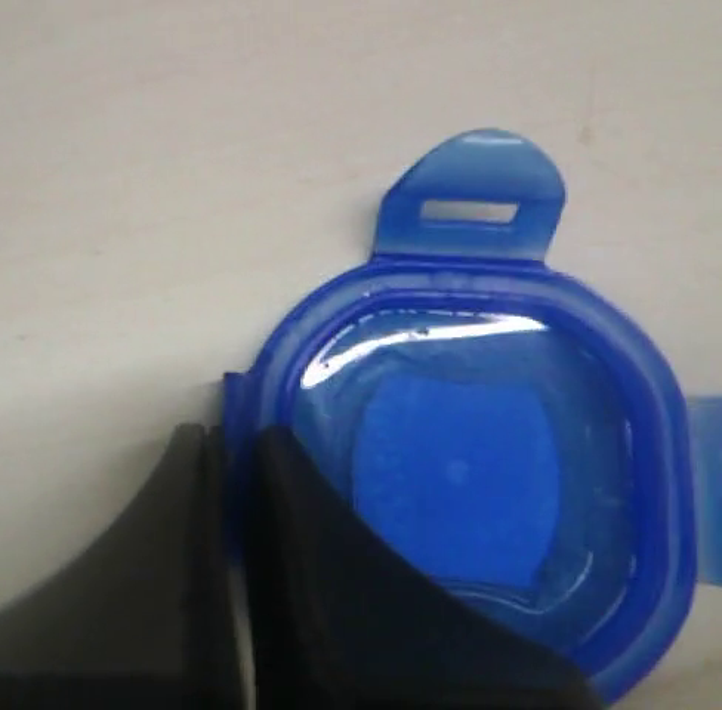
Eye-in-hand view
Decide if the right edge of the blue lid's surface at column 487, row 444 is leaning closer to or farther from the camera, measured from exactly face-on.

Farther.

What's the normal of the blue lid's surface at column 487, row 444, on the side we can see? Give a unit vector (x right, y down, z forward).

[0.18, -0.10, -0.98]

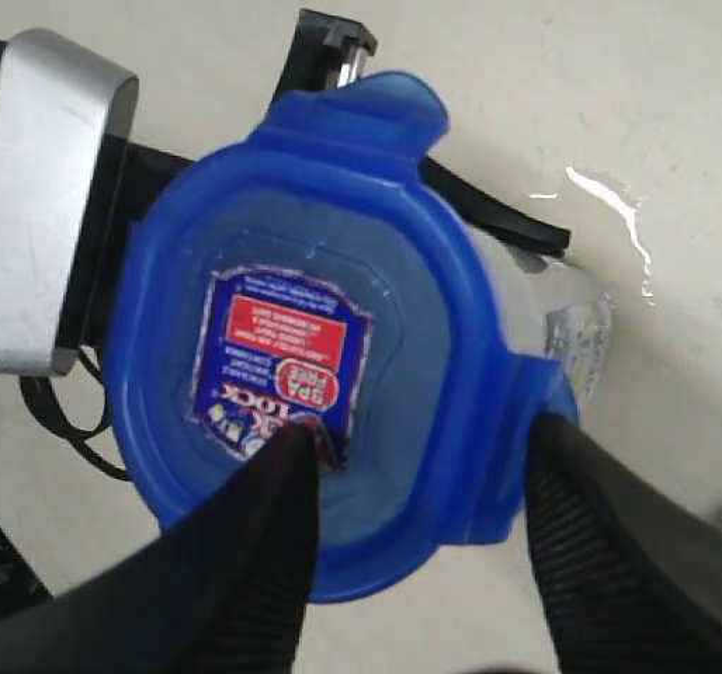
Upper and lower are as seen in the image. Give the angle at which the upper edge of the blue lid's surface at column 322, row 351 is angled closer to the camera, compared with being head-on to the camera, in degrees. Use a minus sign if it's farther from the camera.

7

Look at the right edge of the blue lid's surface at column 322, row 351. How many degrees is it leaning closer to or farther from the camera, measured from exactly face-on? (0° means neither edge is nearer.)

Closer by 31 degrees.

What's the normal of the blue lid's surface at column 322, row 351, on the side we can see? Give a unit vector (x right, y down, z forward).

[-0.46, 0.09, -0.88]

